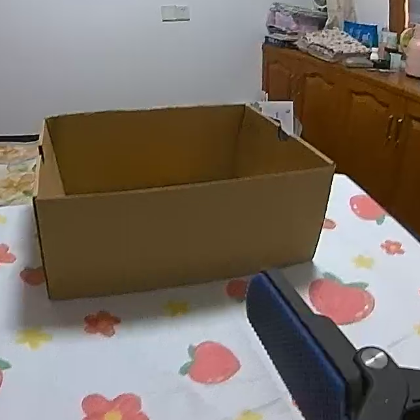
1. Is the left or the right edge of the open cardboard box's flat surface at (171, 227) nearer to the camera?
The left edge
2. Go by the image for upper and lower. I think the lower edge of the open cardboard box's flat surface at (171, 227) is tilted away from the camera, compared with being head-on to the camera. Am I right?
Yes
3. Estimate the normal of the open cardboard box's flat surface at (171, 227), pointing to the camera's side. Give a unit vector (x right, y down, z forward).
[0.34, 0.54, -0.77]
